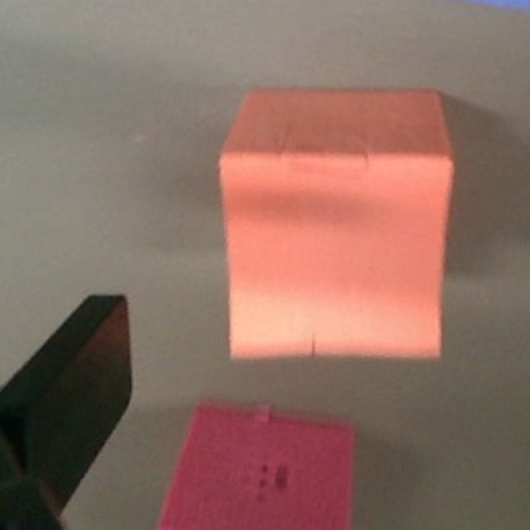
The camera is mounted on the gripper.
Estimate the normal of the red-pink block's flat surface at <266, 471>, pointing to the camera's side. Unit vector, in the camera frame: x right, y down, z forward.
[0.13, -0.83, -0.55]

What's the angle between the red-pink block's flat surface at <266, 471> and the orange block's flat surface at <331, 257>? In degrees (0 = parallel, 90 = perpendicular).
88 degrees

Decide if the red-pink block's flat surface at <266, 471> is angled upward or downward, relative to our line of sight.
up

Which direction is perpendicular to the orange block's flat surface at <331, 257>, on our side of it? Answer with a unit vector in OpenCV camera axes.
[-0.10, 0.50, -0.86]

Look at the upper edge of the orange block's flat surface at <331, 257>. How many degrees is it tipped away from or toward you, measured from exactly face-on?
30 degrees toward

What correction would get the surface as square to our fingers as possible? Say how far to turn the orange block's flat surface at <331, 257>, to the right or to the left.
turn it 4 degrees left

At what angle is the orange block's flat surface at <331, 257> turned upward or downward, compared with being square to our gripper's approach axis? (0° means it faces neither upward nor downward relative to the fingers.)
10 degrees down

